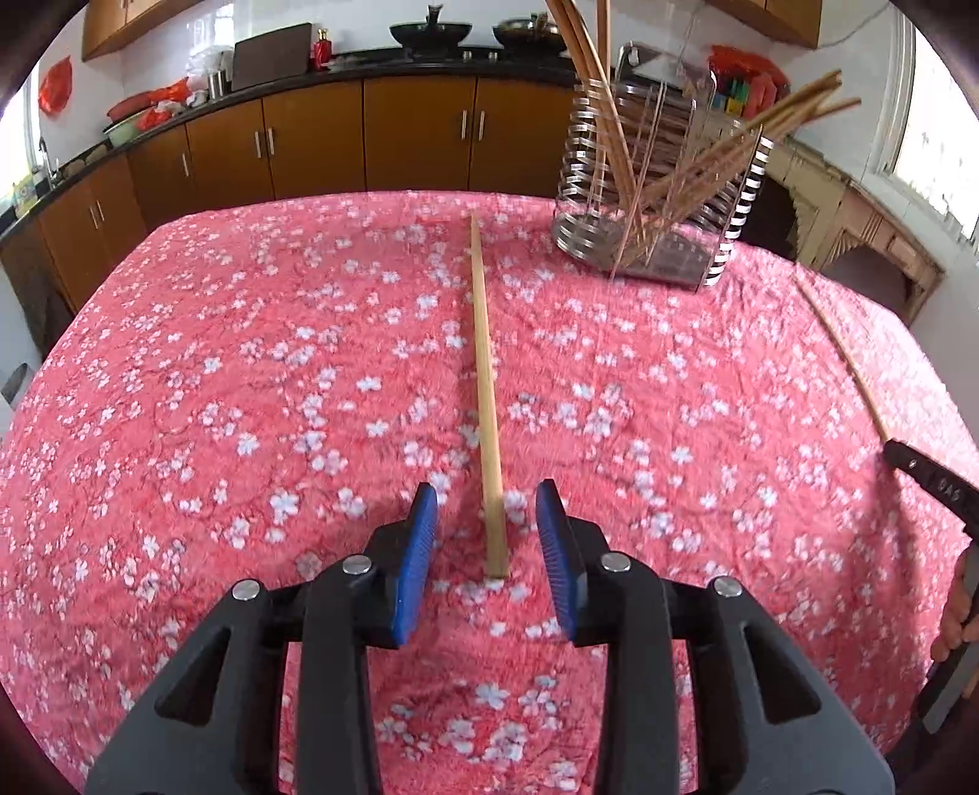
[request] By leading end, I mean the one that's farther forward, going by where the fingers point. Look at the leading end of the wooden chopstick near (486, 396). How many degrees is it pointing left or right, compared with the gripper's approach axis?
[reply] 4 deg left.
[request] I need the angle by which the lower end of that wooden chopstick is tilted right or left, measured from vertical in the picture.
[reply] 4 deg right.
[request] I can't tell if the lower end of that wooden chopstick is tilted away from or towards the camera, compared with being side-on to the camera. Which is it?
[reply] Towards.
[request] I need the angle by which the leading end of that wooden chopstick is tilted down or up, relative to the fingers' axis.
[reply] 36 deg up.
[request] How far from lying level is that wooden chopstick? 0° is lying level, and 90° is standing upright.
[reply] 1 deg.
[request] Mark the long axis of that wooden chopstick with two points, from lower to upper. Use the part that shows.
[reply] (499, 578) and (474, 214)
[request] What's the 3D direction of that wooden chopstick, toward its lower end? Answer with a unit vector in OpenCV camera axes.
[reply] [0.06, 0.78, -0.62]
